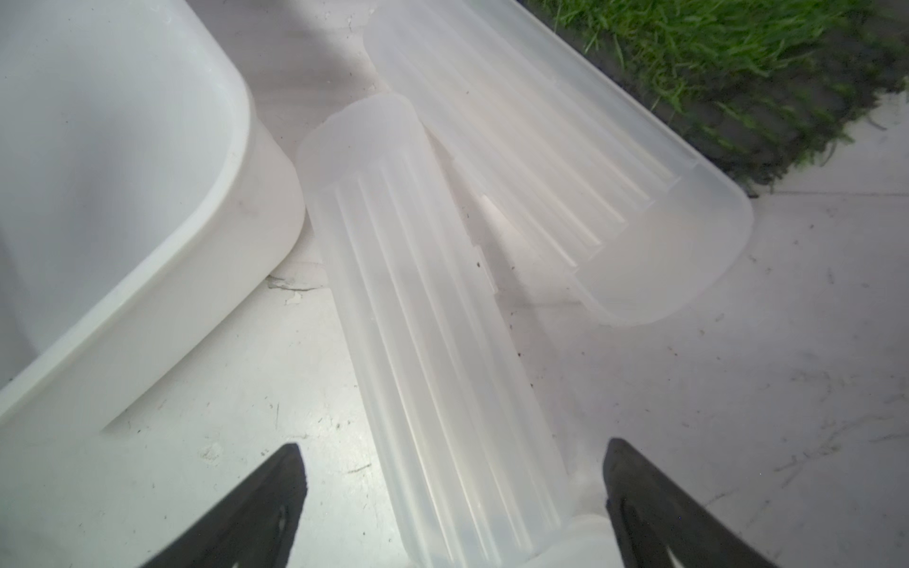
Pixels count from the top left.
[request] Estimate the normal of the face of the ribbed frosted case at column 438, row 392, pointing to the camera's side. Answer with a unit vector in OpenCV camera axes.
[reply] (-0.19, -0.15, -0.97)
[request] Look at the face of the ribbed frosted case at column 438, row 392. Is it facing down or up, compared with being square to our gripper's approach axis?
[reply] up
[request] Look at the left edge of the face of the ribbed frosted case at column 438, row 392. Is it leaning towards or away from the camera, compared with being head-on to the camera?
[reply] away from the camera
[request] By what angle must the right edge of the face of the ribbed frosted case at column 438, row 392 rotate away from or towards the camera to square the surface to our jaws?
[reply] turn it away from the camera by 12°
